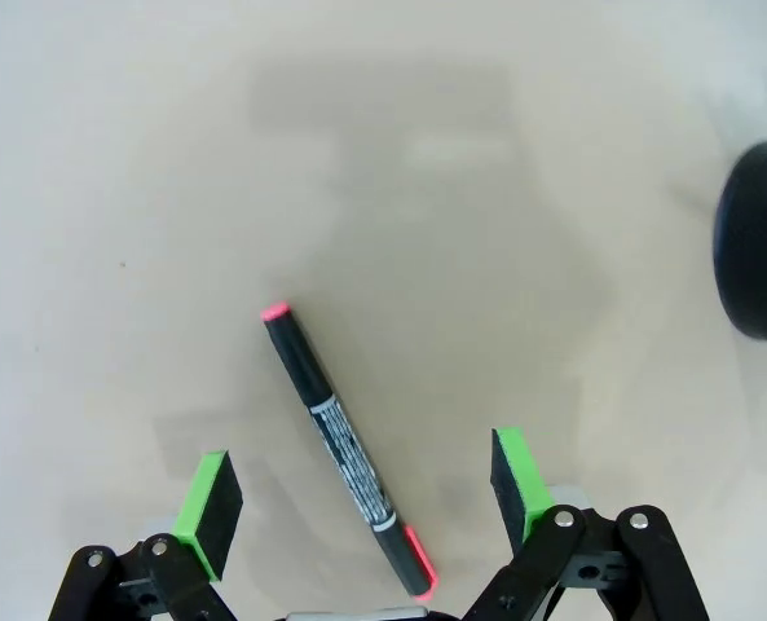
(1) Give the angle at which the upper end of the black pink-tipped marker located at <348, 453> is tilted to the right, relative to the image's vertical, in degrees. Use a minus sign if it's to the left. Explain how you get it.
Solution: Ends: upper <271, 306>; lower <430, 597>
Result: -29
